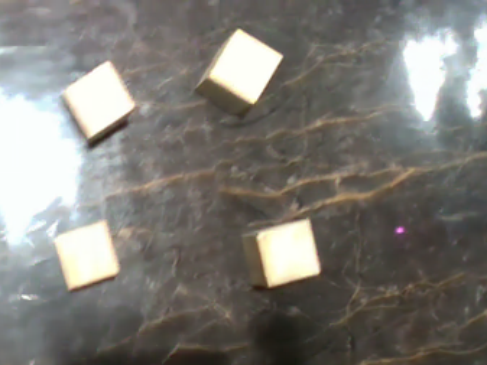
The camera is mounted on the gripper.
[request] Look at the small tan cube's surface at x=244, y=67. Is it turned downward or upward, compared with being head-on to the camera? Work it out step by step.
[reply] Normal (right, down, forward): (0.28, -0.11, -0.95)
Result: Up
